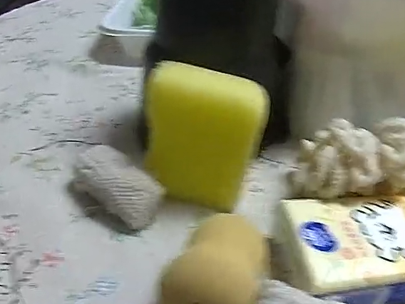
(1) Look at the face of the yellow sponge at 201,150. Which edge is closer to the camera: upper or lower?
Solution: the upper edge
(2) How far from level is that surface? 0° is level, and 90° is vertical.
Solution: 85°
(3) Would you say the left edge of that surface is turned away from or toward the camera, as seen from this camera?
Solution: away from the camera
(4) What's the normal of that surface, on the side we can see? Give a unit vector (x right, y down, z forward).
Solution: x=-0.18, y=0.49, z=-0.85
